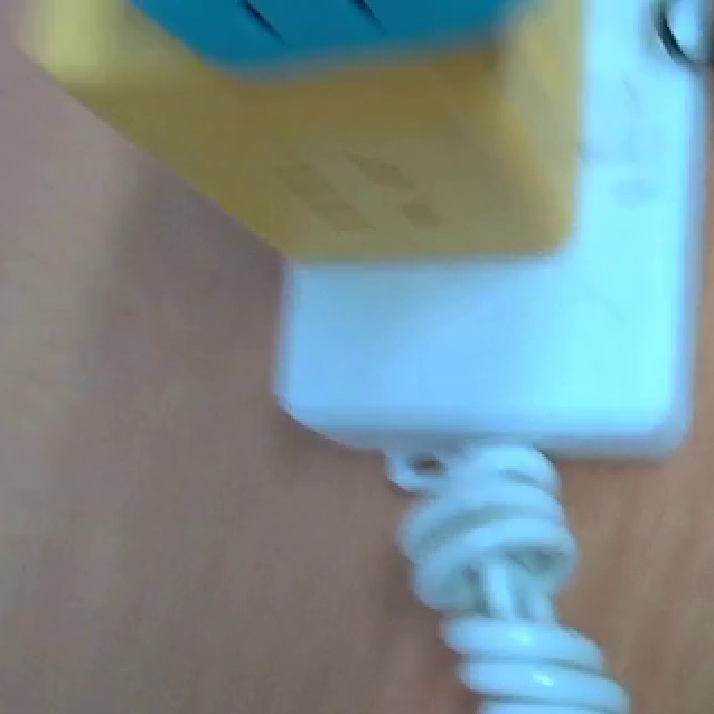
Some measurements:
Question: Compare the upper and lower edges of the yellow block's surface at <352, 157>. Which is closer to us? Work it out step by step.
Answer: Normal (right, down, forward): [-0.07, 0.94, -0.33]
Result: upper

